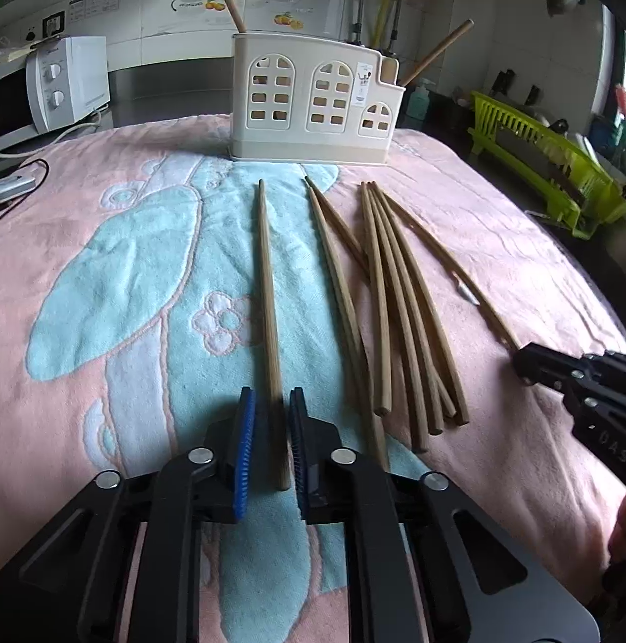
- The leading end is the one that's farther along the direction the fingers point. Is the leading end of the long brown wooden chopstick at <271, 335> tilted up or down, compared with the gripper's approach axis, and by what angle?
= up by 37°
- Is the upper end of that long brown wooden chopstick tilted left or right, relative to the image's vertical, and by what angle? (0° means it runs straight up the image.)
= left by 4°
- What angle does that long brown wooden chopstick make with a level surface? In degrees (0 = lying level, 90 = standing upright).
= 1°
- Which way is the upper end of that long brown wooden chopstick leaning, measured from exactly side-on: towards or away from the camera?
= away
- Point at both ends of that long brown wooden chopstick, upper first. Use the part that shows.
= <260, 179> and <282, 490>
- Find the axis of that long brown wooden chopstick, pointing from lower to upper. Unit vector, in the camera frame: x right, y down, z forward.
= [-0.14, -0.80, 0.59]
